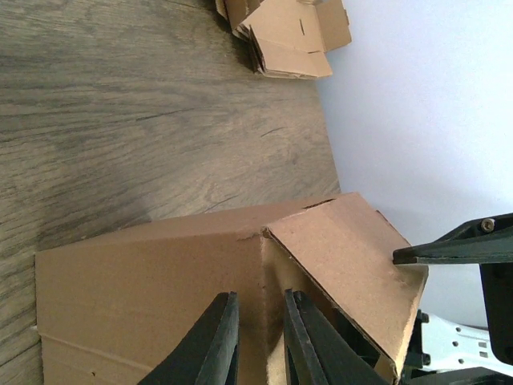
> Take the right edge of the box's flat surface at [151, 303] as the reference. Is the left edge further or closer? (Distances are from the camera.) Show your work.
Normal (right, down, forward): x=-0.60, y=-0.01, z=-0.80
Result: Further
